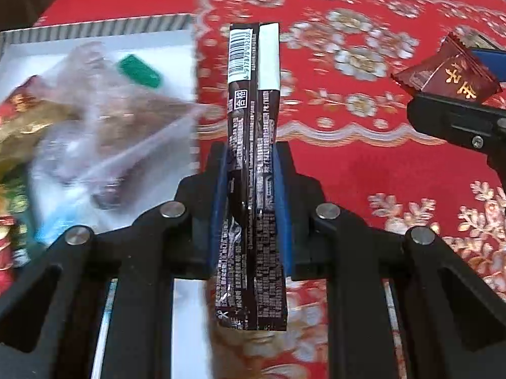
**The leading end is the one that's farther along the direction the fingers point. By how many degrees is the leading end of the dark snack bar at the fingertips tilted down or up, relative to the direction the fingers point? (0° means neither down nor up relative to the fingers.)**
up by 44°

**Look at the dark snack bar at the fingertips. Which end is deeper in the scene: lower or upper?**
upper

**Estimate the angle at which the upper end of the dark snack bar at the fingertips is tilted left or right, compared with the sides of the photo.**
right by 1°

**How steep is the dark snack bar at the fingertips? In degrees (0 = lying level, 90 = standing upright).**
15°

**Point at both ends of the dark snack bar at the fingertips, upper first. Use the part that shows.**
column 252, row 23 and column 248, row 330

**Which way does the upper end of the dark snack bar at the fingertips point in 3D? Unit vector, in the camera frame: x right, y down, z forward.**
x=0.01, y=-0.99, z=0.17

